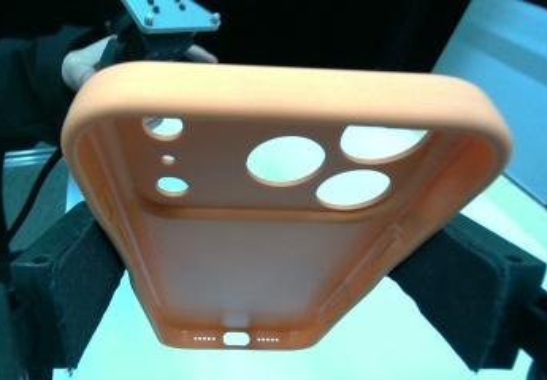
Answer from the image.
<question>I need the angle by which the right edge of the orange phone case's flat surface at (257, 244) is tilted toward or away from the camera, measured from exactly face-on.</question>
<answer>away from the camera by 4 degrees</answer>
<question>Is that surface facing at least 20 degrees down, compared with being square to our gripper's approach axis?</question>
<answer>yes</answer>
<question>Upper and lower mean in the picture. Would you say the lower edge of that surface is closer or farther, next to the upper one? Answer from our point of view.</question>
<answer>farther</answer>
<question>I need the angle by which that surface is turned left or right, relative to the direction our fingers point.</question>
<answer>left by 1 degree</answer>
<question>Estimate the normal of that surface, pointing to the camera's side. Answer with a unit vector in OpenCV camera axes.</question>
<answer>(0.07, 0.77, -0.64)</answer>
